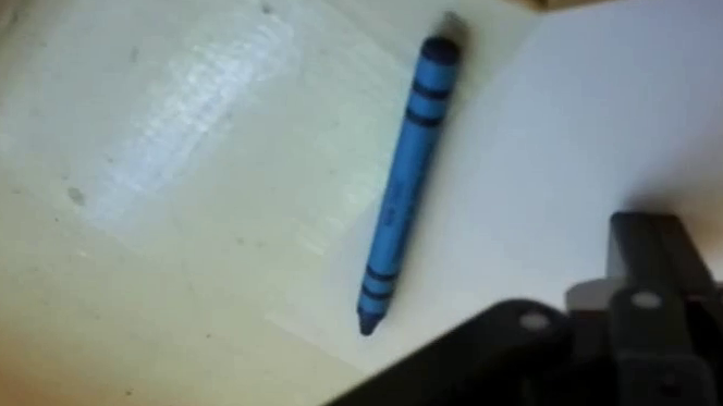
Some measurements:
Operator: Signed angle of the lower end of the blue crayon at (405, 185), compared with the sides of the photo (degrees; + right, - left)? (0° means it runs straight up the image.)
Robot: -15
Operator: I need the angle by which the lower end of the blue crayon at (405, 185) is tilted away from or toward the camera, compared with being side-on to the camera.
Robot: away by 43°
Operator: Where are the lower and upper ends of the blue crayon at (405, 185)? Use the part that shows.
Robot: (364, 335) and (445, 37)
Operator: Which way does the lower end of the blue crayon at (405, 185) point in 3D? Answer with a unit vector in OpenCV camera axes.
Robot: x=-0.16, y=0.71, z=0.68
